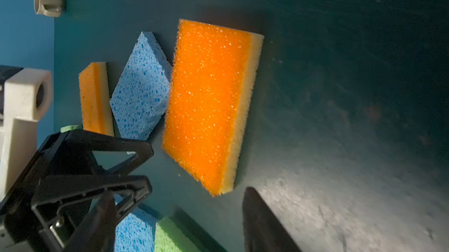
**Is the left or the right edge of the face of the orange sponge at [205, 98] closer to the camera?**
Right.

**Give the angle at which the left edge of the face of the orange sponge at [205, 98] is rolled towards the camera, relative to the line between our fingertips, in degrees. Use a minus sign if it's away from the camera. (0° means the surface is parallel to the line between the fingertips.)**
-52

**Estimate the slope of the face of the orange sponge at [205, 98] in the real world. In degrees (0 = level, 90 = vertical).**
0°.

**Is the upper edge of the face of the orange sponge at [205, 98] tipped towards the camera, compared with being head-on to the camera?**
Yes.

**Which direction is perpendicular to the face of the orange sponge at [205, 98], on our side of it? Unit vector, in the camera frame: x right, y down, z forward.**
x=-0.64, y=0.17, z=-0.75

